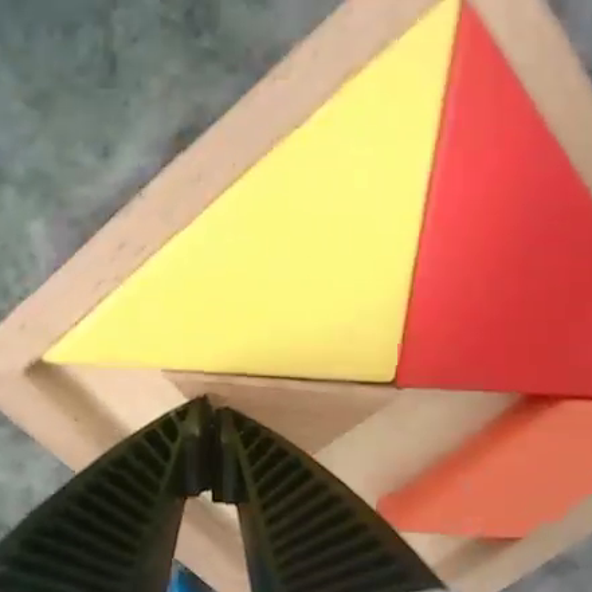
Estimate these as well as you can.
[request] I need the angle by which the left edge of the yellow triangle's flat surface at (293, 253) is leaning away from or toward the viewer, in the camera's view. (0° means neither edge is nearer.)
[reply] 6° toward the viewer
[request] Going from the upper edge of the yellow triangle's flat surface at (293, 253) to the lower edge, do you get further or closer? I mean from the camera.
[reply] further
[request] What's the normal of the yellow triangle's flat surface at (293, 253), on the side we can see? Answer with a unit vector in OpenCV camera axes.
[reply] x=0.11, y=0.35, z=-0.93
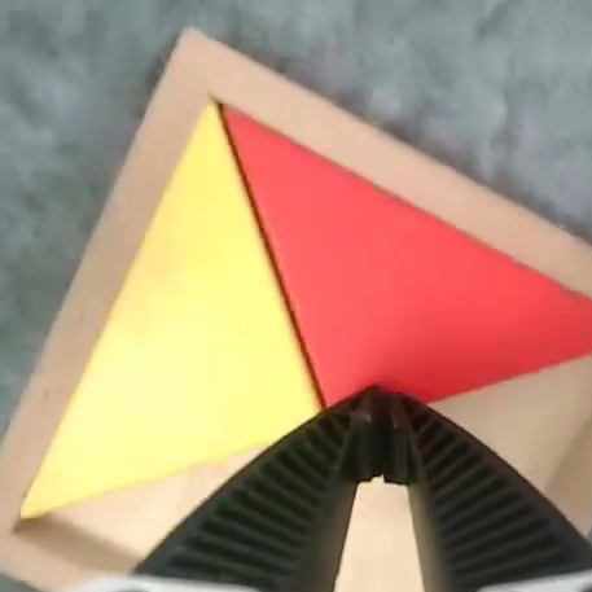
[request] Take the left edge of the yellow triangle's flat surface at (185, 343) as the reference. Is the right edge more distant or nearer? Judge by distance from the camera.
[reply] nearer
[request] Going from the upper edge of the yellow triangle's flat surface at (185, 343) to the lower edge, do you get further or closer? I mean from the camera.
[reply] further
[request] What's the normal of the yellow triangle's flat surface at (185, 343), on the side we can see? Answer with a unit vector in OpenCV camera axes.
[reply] x=-0.22, y=0.16, z=-0.96
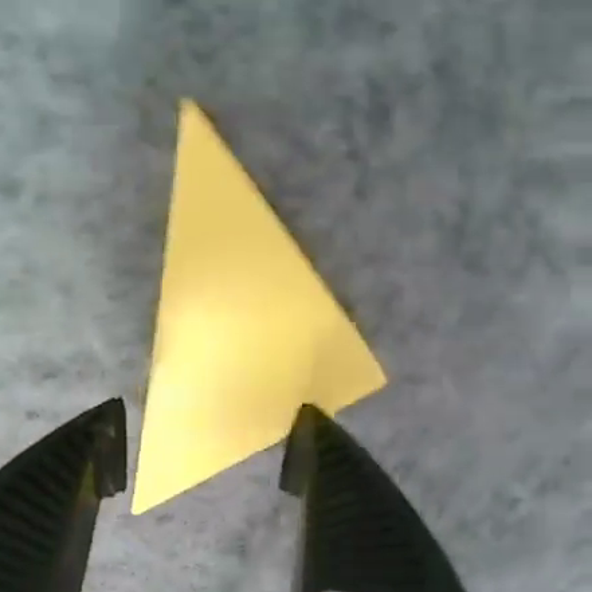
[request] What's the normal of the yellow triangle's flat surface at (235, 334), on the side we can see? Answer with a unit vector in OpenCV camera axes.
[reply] x=0.14, y=0.47, z=-0.87
